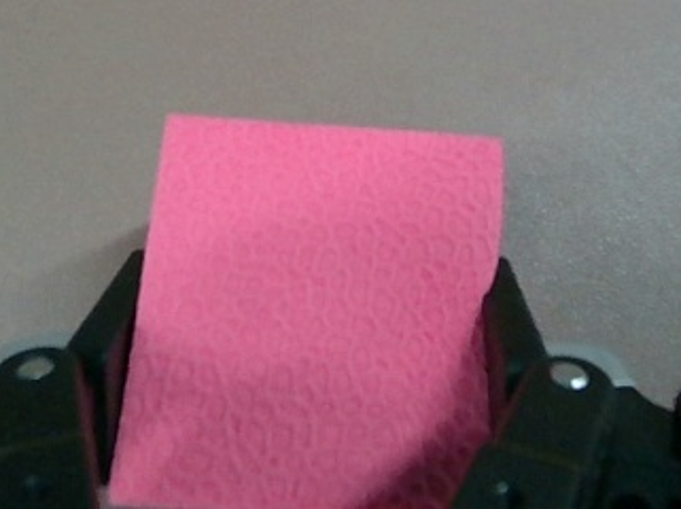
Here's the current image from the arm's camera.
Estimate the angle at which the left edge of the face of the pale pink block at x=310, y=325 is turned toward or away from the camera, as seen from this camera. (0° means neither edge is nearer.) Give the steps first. Normal (right, down, forward): x=0.05, y=-0.11, z=-0.99
Result: 1 degree toward
